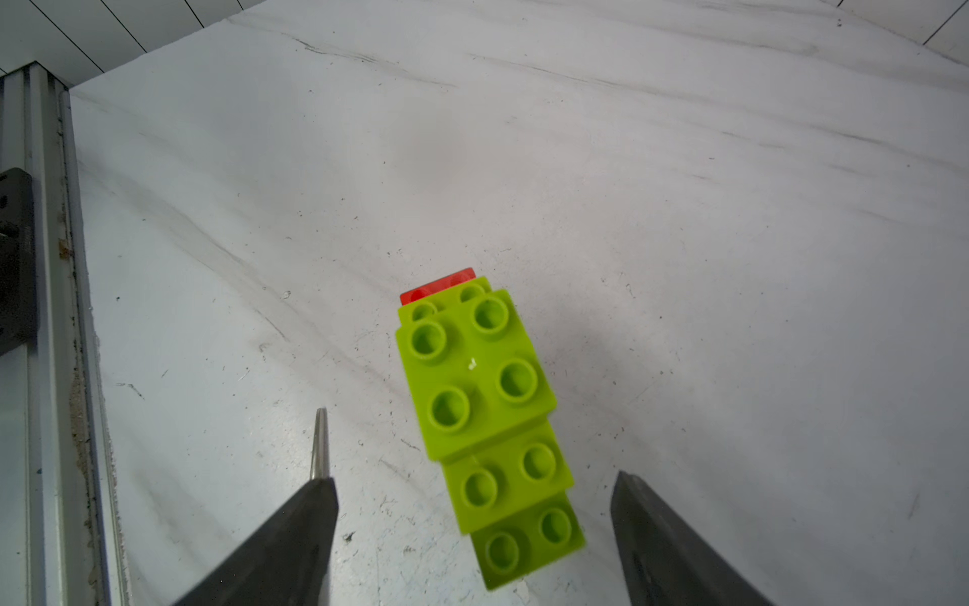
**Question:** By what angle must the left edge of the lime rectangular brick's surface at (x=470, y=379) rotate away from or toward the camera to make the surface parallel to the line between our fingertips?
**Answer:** turn it toward the camera by 5 degrees

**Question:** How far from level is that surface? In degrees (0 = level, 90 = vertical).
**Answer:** 1 degree

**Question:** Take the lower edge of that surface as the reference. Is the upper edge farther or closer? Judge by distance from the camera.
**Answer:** farther

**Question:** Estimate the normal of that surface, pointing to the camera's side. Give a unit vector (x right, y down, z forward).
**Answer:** [-0.06, -0.42, -0.90]

